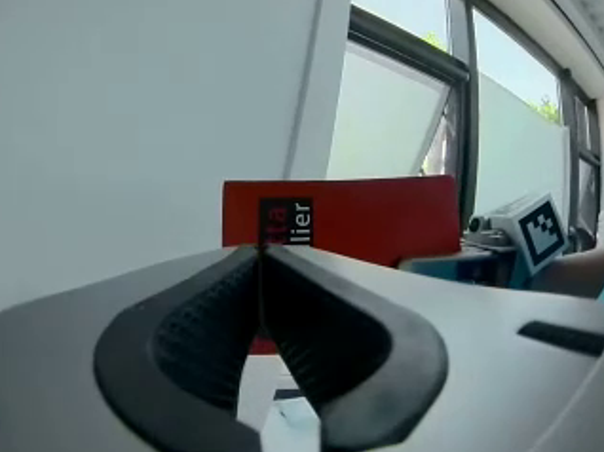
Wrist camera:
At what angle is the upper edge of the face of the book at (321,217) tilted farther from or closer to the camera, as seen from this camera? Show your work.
Normal (right, down, forward): [0.18, 0.09, -0.98]
Result: Closer by 3 degrees
